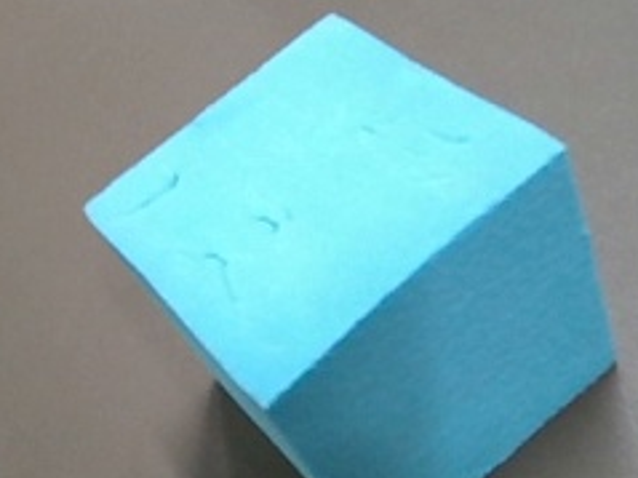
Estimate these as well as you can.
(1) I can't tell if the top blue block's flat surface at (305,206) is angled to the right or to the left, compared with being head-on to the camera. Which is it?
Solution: To the left.
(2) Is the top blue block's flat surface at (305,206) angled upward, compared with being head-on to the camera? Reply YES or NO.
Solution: YES
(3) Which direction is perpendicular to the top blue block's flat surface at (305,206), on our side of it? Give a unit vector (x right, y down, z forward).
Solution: x=-0.33, y=-0.61, z=-0.72
